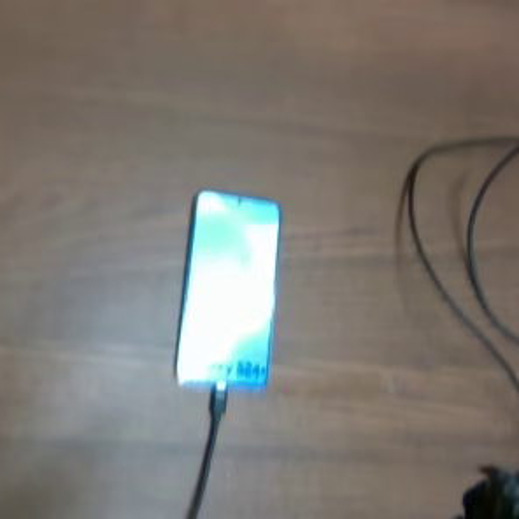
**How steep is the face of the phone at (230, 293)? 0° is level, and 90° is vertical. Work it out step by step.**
Normal (right, down, forward): x=0.32, y=-0.24, z=-0.92
Up: x=0.33, y=-0.25, z=-0.91
Result: 1°

